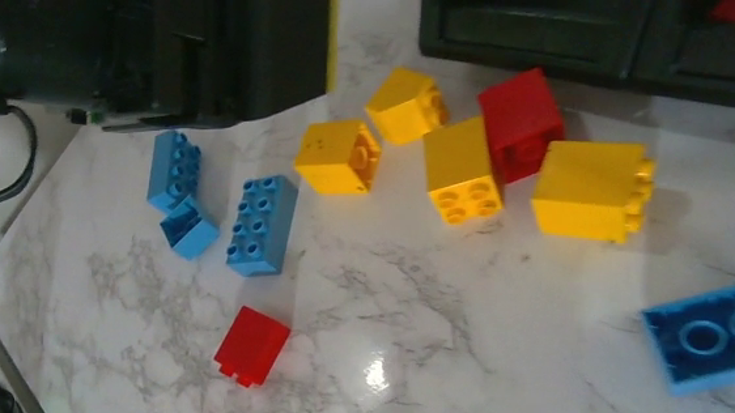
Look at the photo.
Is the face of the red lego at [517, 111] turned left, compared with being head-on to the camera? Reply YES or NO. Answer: YES
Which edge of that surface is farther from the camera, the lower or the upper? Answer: The upper edge
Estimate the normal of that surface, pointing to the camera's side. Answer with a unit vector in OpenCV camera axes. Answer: x=-0.43, y=-0.51, z=-0.75
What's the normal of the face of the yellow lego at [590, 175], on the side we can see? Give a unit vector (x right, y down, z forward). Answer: x=-0.41, y=-0.51, z=-0.76
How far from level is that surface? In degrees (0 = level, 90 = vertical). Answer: 0°
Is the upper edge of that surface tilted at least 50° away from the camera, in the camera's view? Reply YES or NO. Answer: NO
